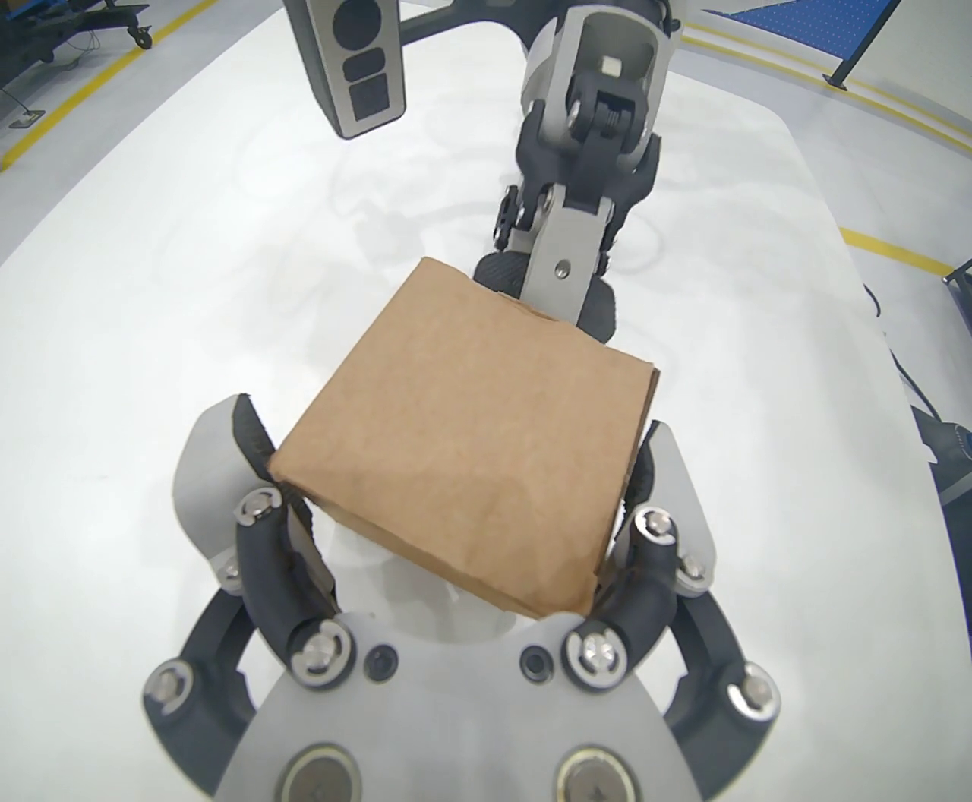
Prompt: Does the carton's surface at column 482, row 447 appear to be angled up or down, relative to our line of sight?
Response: Up

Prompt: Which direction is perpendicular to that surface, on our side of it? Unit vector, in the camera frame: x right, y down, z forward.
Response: [0.21, -0.37, -0.90]

